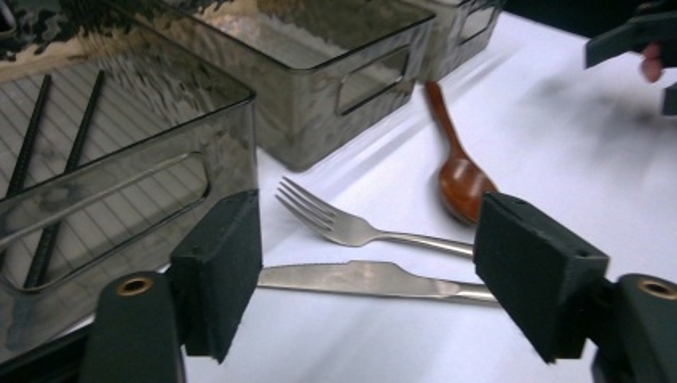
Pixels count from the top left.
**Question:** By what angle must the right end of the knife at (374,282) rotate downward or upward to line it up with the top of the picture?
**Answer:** turn it 5° up

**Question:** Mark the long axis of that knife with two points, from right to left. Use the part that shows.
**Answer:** (497,293) and (259,271)

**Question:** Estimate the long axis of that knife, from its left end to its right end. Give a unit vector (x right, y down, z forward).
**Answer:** [1.00, 0.09, 0.00]

